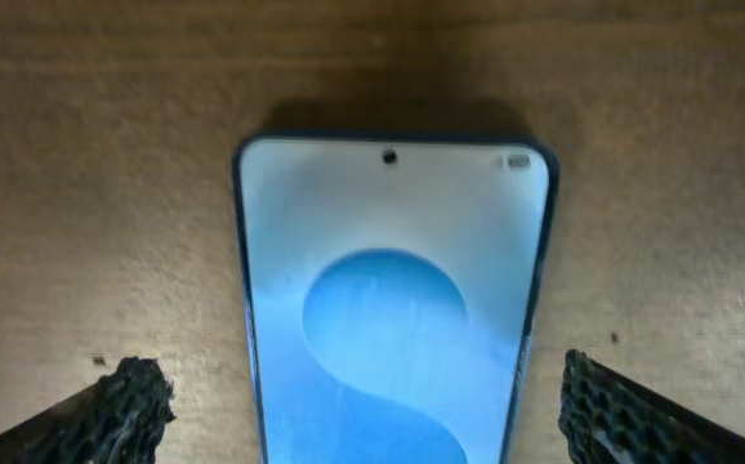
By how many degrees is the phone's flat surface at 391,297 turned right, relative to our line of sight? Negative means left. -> -4
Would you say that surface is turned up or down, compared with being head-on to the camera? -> down
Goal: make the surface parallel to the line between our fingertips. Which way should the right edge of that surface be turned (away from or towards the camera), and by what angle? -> turn it 6 degrees away from the camera
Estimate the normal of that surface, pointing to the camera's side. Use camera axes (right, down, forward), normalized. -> [-0.10, 0.36, -0.93]
